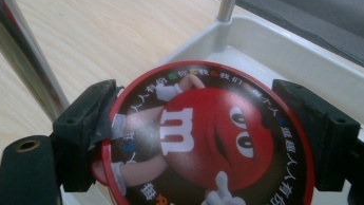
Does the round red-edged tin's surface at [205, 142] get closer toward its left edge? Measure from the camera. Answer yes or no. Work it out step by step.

Normal (right, down, forward): (0.11, -0.54, -0.84)
Result: Yes

